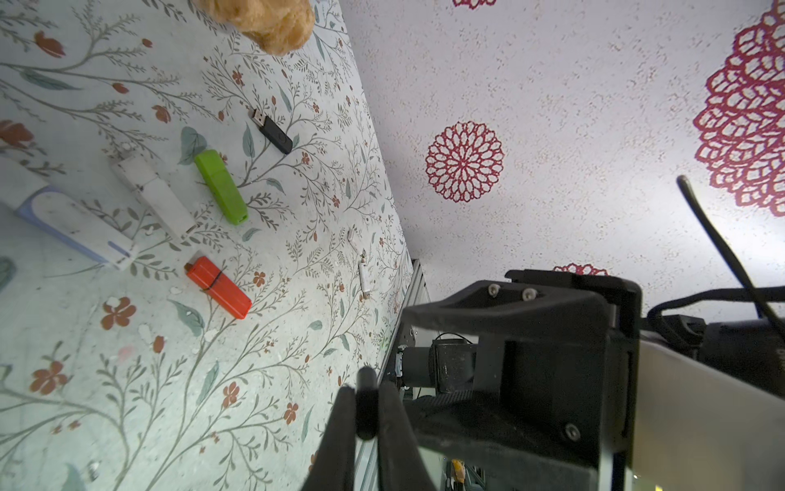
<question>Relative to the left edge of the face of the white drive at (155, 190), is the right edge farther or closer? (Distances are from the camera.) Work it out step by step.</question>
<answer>Normal (right, down, forward): [0.88, -0.22, -0.41]
Result: farther</answer>
